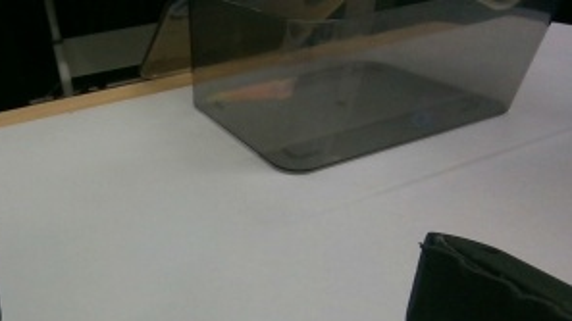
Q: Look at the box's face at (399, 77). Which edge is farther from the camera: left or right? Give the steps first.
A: Normal (right, down, forward): [0.57, 0.45, -0.69]
Result: the right edge
